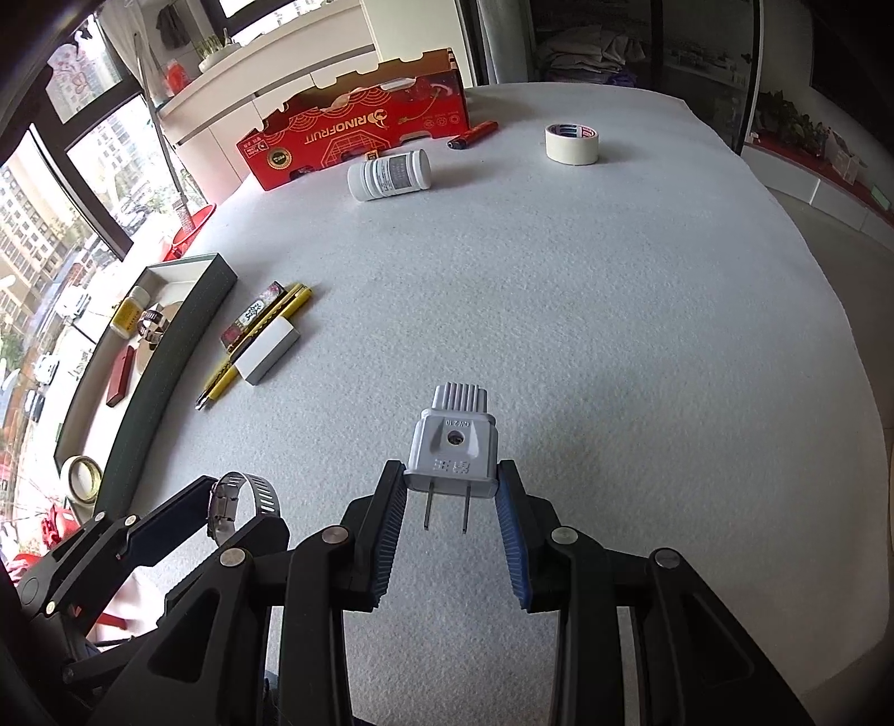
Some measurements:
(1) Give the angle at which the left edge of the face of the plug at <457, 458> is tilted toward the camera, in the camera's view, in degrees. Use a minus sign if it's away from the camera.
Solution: 3
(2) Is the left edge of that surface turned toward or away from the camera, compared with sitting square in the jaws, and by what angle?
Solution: Toward the camera by 1°
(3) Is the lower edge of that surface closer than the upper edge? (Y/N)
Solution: Y
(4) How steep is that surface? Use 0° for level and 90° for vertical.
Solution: 15°
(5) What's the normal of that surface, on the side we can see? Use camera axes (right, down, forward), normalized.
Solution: (0.02, -0.62, -0.79)
